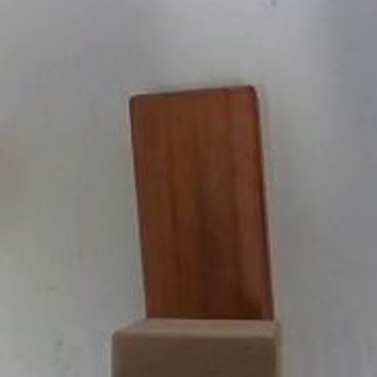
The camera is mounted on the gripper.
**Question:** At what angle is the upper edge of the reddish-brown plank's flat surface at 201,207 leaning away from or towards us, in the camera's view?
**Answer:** away by 3 degrees

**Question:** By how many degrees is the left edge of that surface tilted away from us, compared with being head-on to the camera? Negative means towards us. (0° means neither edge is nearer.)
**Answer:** 8

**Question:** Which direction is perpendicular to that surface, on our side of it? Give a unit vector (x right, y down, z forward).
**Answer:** [-0.15, -0.08, -0.98]

